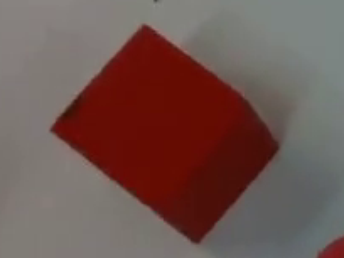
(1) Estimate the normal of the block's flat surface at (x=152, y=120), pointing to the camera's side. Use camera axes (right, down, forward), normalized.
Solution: [-0.27, -0.32, -0.91]
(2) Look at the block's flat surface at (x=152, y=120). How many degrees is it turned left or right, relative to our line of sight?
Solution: Left by 18°.
